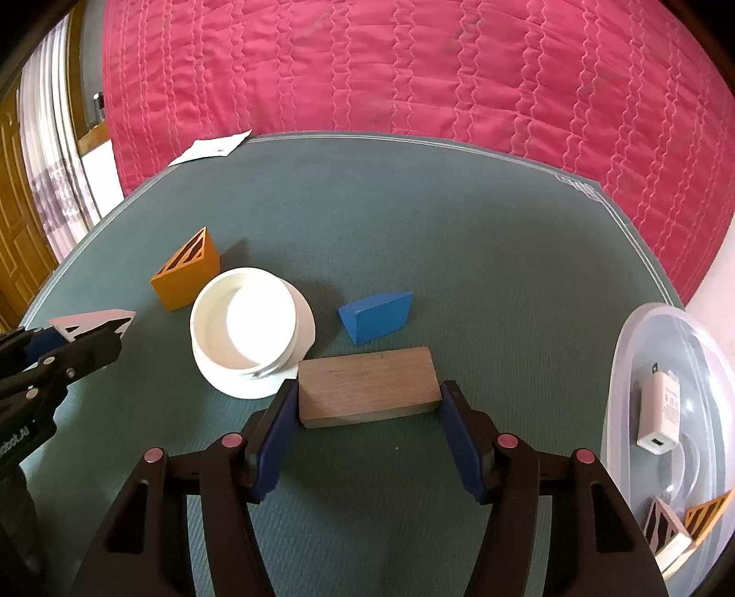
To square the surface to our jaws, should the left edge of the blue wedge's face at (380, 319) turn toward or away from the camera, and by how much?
Turn it 22 degrees away from the camera.

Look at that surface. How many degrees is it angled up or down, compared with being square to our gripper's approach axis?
32 degrees down.

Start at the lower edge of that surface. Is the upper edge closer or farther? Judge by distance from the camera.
Closer.

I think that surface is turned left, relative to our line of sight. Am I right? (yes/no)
No.

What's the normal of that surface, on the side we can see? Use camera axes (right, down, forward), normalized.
x=0.37, y=0.65, z=-0.66

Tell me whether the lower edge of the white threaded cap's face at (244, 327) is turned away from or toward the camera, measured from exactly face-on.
Toward.

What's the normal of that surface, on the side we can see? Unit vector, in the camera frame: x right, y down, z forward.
x=0.15, y=-0.37, z=-0.92

